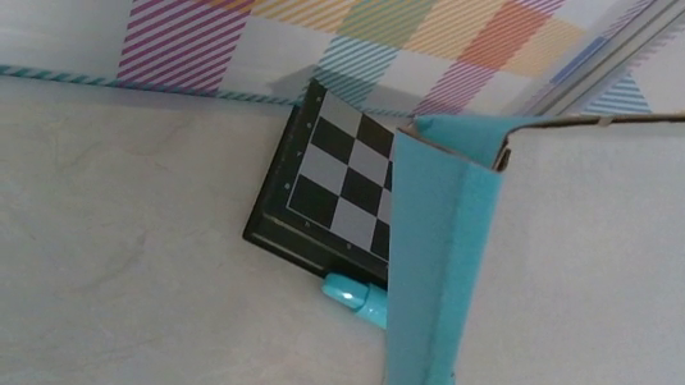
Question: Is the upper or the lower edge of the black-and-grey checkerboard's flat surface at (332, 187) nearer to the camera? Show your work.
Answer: Normal (right, down, forward): (0.50, -0.54, -0.68)
Result: Lower.

